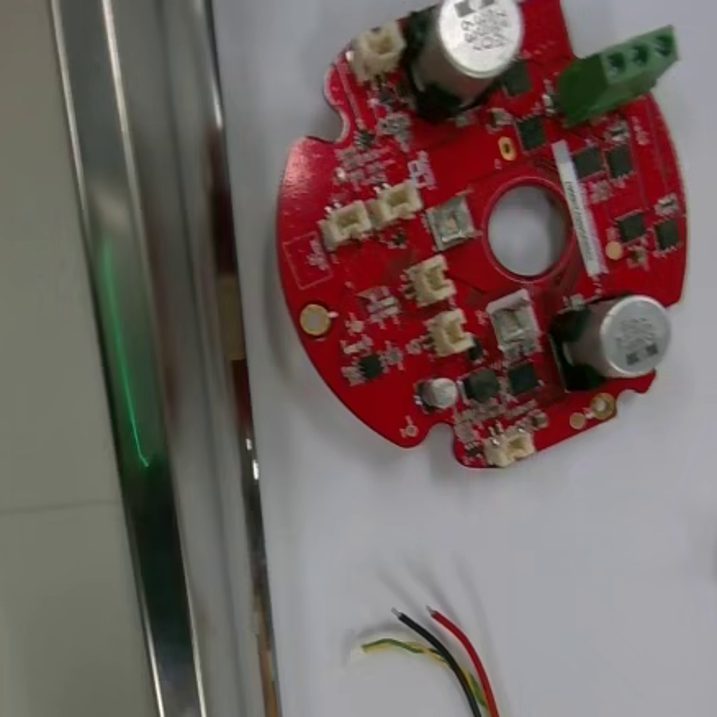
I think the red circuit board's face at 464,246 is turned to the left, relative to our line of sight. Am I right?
No
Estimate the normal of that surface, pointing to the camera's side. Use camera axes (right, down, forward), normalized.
[0.24, -0.04, -0.97]
